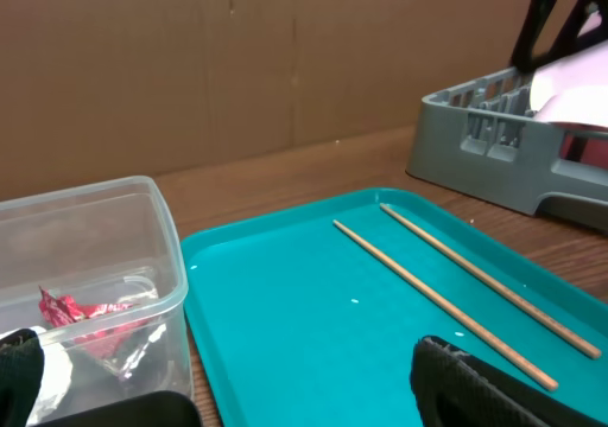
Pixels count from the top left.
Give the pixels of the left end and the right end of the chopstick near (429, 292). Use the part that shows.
(334, 220) and (556, 388)

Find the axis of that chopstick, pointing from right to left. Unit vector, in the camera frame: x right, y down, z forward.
x=-0.53, y=-0.44, z=0.72

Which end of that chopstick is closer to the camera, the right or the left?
the right end

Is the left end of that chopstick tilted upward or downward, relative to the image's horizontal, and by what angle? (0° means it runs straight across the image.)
37 degrees upward

